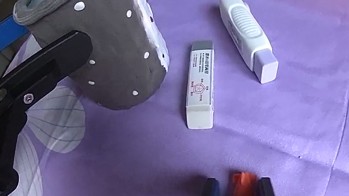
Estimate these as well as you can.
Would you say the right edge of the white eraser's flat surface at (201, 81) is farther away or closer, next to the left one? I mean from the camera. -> closer
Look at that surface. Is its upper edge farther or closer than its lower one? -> farther
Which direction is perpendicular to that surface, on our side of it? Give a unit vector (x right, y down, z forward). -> [-0.30, -0.50, -0.82]
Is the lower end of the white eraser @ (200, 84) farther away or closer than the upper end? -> closer
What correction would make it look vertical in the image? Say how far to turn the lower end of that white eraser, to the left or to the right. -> turn it right by 1 deg
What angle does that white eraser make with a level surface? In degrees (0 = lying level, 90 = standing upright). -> 1 deg
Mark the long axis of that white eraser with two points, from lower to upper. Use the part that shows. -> (200, 129) and (202, 40)
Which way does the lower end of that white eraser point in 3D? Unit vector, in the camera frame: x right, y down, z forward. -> [-0.06, 0.88, -0.47]
